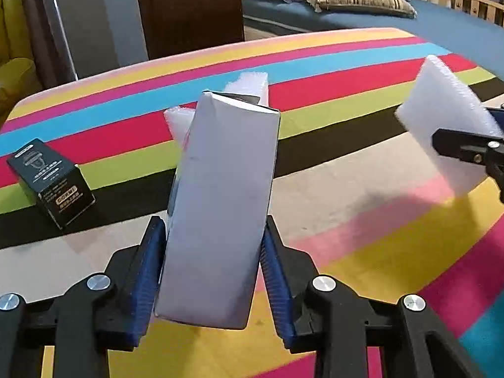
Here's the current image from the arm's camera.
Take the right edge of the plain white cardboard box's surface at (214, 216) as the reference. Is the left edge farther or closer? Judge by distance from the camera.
Closer
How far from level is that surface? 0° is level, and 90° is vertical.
45 degrees
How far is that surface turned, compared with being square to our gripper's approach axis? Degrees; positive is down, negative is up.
-26
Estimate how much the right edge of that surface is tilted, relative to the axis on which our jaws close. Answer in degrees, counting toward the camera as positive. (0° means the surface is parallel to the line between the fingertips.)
-8
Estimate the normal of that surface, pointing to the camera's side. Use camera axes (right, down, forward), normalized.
[0.28, -0.06, -0.96]
